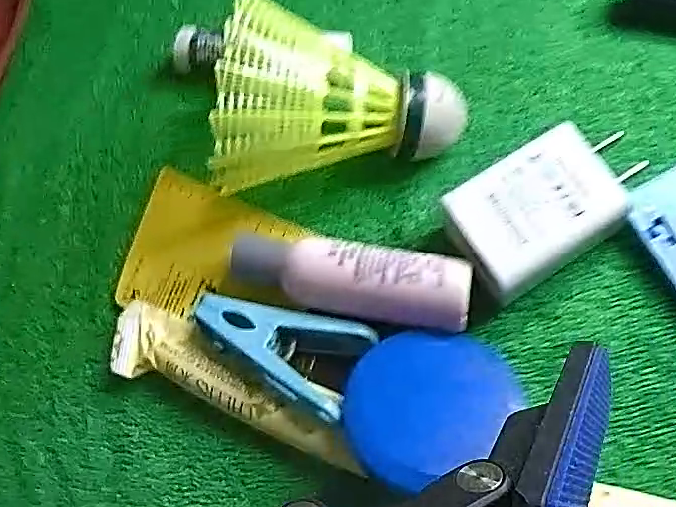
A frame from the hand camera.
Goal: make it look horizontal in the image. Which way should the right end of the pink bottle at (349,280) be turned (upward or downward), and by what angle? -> turn it upward by 11 degrees
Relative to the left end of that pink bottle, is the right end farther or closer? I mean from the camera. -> closer
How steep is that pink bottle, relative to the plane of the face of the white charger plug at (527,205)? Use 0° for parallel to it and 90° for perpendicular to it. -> 0 degrees
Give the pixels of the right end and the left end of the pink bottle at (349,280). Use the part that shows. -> (470,301) and (230,254)
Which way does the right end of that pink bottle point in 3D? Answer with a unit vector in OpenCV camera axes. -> (0.95, 0.16, -0.27)
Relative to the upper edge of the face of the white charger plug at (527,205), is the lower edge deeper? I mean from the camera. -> no
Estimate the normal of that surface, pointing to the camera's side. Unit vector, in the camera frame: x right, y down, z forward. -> (-0.21, -0.31, -0.93)
